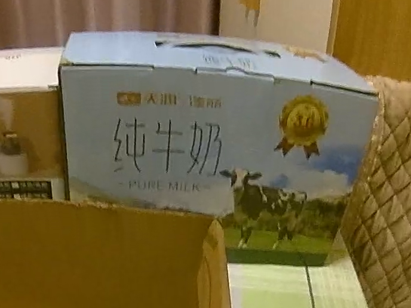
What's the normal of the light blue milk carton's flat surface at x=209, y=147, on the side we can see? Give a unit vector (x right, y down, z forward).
x=0.16, y=0.47, z=-0.87
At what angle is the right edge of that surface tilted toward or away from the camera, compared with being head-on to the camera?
11 degrees away from the camera.
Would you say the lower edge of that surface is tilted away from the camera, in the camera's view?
Yes.
